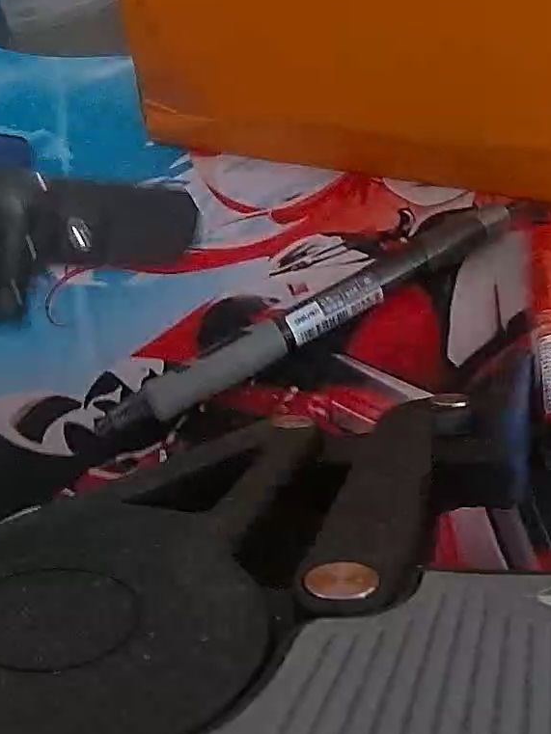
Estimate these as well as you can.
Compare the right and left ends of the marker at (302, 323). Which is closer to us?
the left end

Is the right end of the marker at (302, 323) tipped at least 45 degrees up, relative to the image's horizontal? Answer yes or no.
no

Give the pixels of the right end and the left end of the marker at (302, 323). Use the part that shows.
(508, 209) and (98, 436)

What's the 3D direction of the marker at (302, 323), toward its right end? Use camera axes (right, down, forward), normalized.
x=0.86, y=-0.49, z=0.17

